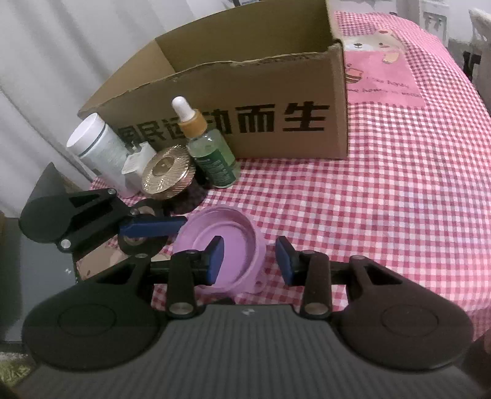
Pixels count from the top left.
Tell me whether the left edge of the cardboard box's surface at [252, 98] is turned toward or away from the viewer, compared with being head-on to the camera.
away
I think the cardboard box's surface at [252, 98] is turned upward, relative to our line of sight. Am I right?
no
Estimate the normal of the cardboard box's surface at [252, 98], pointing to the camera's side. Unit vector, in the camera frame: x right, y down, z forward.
(-0.23, 0.89, -0.39)
